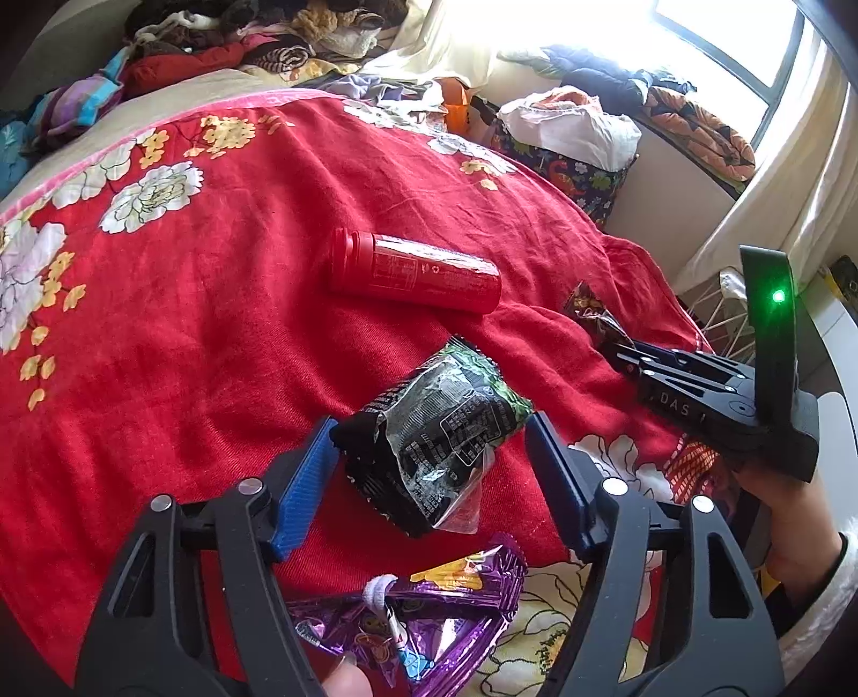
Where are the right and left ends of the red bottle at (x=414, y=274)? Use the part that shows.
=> (x=501, y=293) and (x=325, y=259)
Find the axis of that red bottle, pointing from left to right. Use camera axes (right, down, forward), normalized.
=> (0.89, 0.09, 0.44)
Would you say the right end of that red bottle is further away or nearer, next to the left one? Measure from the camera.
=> Further away
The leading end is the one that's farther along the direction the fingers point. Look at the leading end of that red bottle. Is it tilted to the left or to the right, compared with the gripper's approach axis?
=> Right
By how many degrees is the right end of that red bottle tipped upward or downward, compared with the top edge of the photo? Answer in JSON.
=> {"direction": "down", "degrees": 11}
